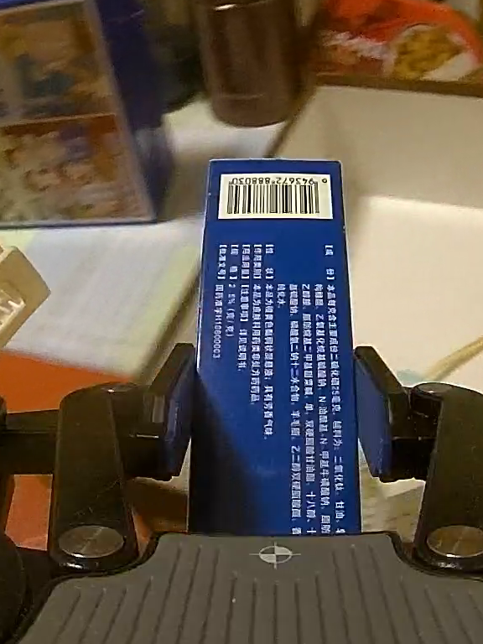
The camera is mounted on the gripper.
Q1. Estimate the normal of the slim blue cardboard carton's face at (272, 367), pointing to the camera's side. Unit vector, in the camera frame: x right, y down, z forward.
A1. (-0.04, -0.44, -0.90)

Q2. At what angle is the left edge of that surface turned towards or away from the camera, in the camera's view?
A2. 0 deg

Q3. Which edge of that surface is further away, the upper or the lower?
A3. the upper edge

